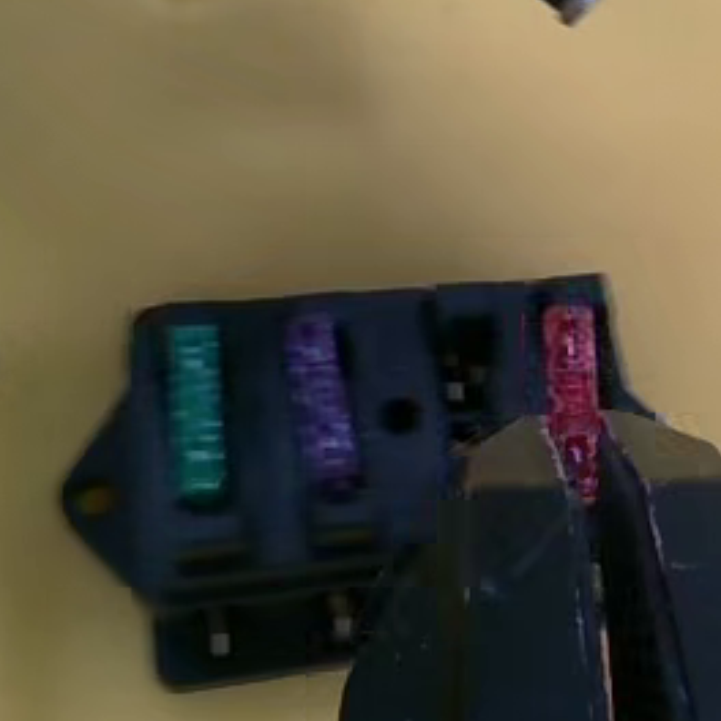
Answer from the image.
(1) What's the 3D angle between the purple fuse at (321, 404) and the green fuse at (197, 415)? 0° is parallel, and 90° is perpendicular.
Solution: 4°
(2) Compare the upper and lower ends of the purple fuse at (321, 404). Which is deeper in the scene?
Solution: The upper end
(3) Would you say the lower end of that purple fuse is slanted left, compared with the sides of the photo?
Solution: Nope
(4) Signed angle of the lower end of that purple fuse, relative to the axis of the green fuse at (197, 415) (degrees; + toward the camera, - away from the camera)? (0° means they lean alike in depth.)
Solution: -2
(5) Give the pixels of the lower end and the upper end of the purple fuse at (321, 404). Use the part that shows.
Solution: (336, 495) and (307, 314)
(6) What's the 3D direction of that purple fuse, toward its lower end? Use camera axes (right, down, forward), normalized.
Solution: [0.16, 0.92, -0.37]
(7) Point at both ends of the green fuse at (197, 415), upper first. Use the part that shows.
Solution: (192, 325) and (202, 504)
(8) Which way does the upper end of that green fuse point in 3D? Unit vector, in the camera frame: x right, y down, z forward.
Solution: [-0.11, -0.91, 0.40]
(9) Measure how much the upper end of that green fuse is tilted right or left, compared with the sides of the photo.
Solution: Left by 3°
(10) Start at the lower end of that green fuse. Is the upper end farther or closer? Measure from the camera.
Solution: Farther
